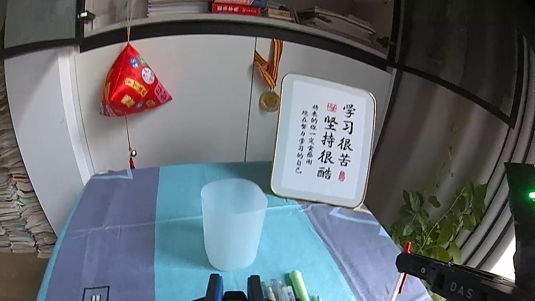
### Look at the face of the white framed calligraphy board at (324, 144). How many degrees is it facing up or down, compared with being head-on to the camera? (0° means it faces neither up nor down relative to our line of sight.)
3 degrees up

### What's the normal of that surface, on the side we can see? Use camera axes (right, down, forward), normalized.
(0.04, -0.03, -1.00)

